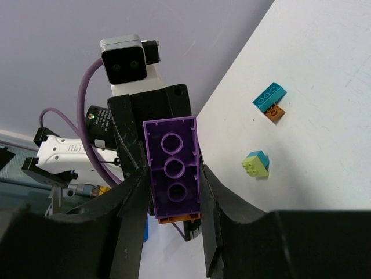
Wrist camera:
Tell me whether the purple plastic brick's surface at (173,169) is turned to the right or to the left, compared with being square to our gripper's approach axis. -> To the right.
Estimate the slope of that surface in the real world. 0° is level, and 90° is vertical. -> 76°.
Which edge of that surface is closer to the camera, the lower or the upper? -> The upper edge.
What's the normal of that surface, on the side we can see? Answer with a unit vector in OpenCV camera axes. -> [0.15, 0.13, -0.98]
